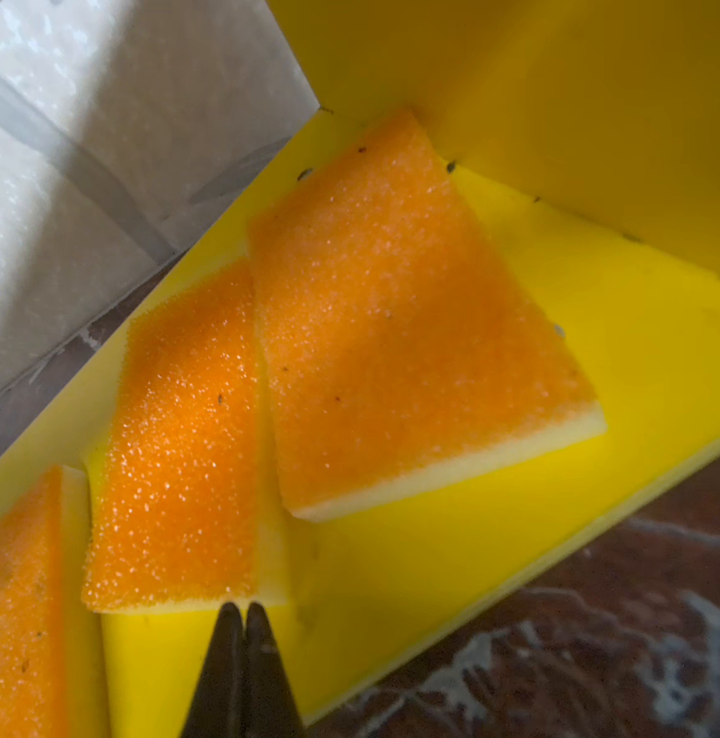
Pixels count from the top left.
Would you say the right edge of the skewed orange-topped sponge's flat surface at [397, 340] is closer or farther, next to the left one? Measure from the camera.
closer
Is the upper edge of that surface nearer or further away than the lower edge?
further away
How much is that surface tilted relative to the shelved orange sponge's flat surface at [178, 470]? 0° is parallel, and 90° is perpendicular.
0 deg
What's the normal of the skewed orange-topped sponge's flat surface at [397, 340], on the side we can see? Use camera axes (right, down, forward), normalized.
[-0.38, -0.44, -0.82]
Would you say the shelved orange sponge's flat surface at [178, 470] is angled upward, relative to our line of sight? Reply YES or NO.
YES
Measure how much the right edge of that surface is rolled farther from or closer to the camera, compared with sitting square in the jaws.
closer by 37 deg
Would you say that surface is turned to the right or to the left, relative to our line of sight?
left
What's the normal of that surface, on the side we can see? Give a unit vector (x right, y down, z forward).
[-0.38, -0.44, -0.82]
